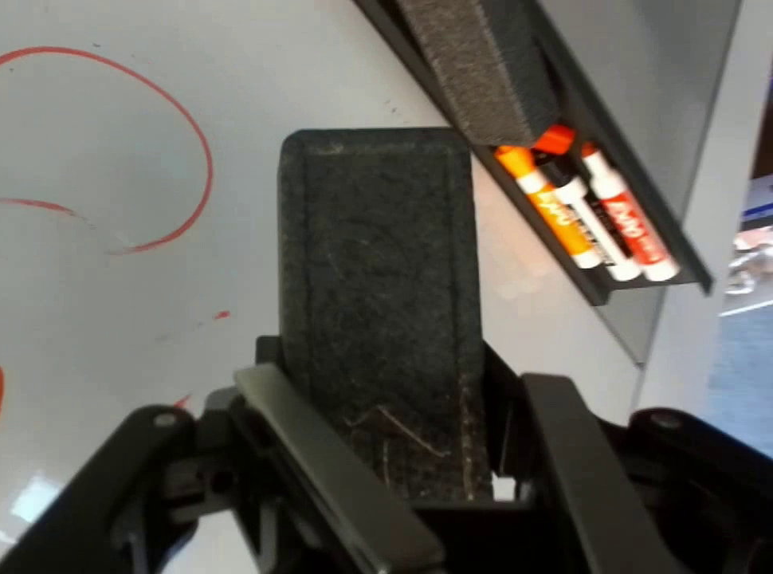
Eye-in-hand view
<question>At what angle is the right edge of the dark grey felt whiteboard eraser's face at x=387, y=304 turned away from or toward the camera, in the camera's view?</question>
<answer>Away by 13°</answer>
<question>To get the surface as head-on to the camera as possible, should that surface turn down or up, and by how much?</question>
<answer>Turn it down by 3°</answer>
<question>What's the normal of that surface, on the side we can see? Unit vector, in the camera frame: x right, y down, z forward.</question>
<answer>(0.22, -0.09, -0.97)</answer>
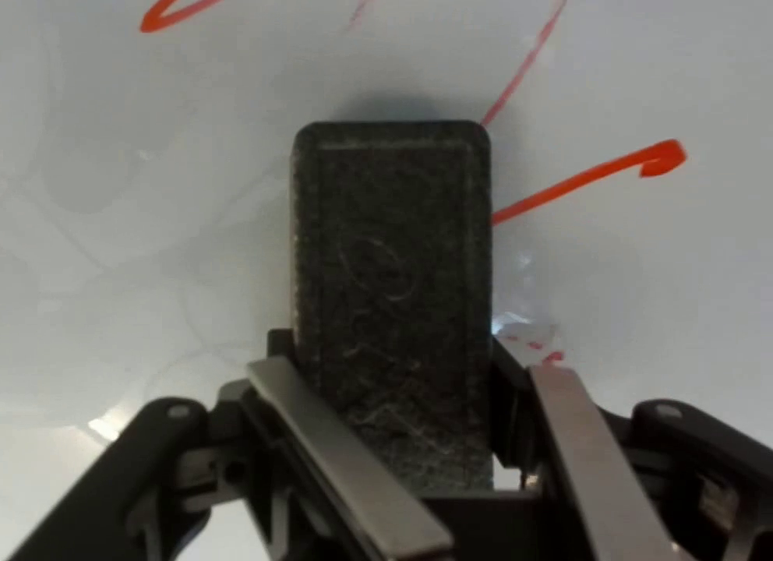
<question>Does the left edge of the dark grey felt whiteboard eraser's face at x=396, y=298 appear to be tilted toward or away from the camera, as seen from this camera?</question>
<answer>Toward</answer>
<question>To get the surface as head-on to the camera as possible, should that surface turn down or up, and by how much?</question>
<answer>Turn it up by 3°</answer>
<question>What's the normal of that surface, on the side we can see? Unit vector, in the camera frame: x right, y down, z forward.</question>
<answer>(0.17, 0.01, -0.98)</answer>
